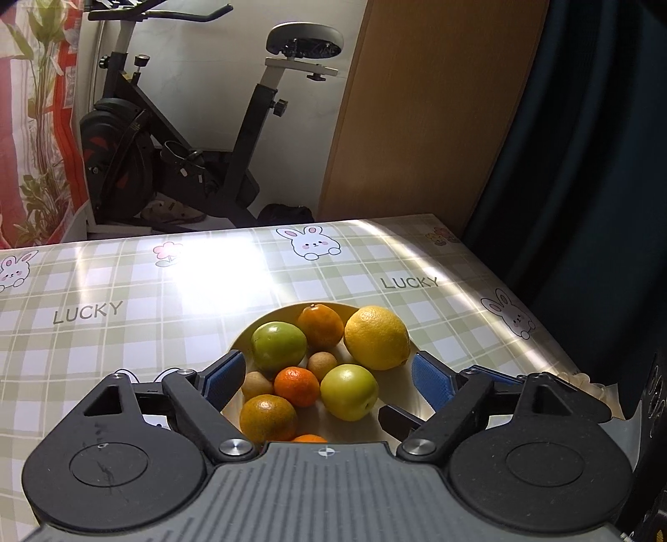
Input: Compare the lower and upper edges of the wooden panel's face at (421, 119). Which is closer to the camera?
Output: Upper.
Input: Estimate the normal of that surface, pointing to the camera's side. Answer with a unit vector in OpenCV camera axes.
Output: x=-0.11, y=0.62, z=-0.77
